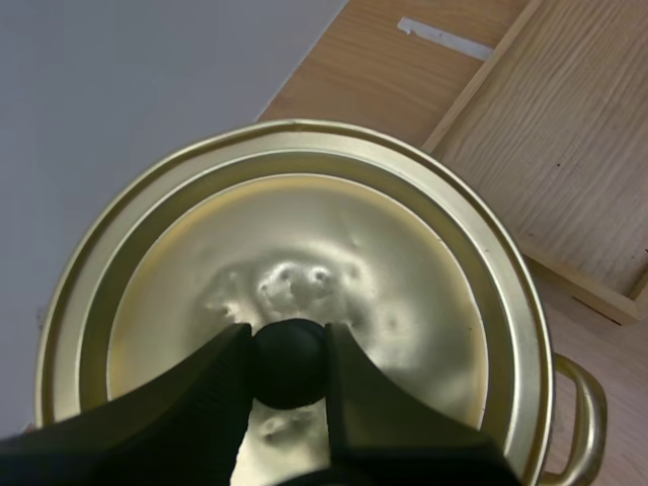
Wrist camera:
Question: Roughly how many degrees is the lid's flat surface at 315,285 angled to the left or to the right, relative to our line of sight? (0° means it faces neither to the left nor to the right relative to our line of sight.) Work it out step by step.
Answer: Normal (right, down, forward): (-0.04, -0.15, -0.99)
Result: 3° left

